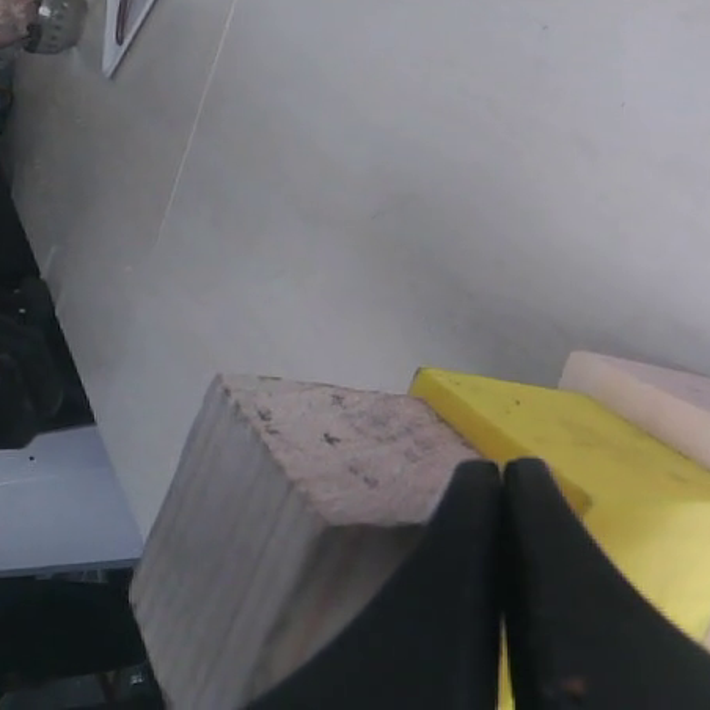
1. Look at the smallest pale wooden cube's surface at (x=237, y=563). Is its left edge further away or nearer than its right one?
Further away
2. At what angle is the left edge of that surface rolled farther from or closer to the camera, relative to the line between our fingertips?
Farther from the camera by 47°
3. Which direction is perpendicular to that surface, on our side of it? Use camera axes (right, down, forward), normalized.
[-0.82, -0.14, -0.55]
